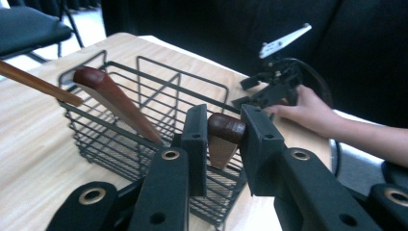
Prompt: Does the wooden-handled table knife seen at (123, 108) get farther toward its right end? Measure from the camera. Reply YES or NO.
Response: YES

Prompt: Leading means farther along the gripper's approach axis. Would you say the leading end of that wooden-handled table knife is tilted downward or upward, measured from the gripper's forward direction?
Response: downward

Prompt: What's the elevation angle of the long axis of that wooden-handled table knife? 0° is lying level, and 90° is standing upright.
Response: 62°

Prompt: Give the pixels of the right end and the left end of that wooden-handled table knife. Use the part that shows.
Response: (161, 143) and (80, 67)

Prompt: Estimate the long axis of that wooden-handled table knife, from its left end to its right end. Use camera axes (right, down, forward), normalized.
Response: x=0.11, y=0.40, z=0.91

